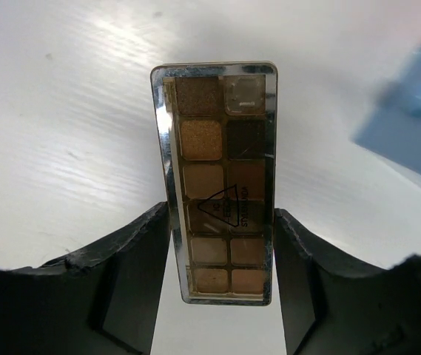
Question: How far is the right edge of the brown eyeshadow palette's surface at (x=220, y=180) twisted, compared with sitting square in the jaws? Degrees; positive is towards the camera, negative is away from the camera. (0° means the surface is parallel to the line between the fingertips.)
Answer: 3

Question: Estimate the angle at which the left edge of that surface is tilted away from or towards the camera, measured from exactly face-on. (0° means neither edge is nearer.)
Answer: 6° away from the camera

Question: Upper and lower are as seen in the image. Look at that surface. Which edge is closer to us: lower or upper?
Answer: The upper edge

